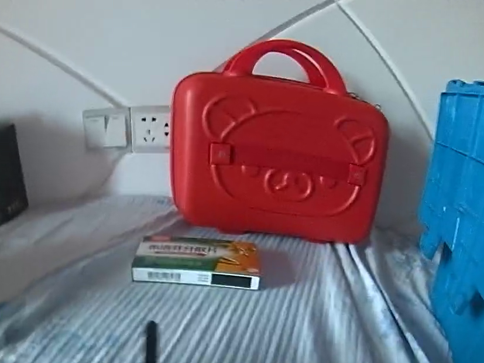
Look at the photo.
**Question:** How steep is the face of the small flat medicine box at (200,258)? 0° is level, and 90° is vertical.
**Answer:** 1°

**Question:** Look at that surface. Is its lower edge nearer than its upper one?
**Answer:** yes

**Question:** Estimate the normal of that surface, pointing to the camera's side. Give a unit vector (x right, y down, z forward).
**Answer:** (0.09, -0.96, -0.28)

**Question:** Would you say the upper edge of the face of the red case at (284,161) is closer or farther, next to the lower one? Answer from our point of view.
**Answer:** closer

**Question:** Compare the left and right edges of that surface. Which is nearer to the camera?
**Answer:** the left edge

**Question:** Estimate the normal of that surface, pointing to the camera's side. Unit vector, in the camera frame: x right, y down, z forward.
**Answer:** (0.11, 0.23, -0.97)

